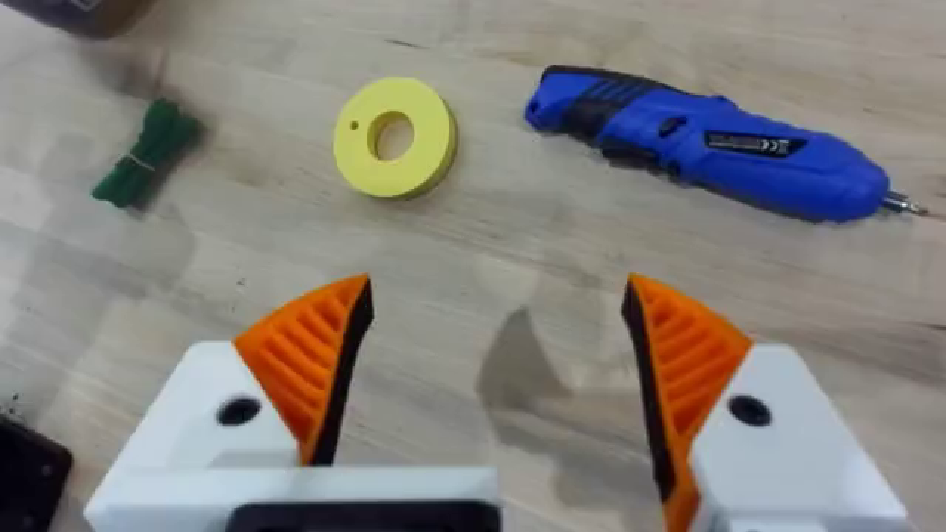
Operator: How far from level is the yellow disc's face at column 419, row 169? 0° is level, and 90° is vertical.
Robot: 1 degree
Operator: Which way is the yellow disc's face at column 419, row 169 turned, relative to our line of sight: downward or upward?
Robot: Up
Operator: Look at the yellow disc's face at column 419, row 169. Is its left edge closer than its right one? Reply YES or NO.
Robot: NO
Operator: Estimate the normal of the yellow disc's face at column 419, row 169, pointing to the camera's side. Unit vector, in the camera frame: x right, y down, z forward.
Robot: [-0.26, -0.12, -0.96]
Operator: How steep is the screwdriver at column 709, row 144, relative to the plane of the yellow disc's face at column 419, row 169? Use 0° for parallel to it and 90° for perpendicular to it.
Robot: 2 degrees
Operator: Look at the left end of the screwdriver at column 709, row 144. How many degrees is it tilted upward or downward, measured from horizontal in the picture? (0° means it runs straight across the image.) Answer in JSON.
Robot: {"direction": "up", "degrees": 19}
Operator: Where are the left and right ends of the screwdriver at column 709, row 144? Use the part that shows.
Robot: column 534, row 84 and column 924, row 219
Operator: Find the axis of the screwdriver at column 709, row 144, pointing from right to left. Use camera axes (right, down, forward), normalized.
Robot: [-0.85, -0.41, 0.32]
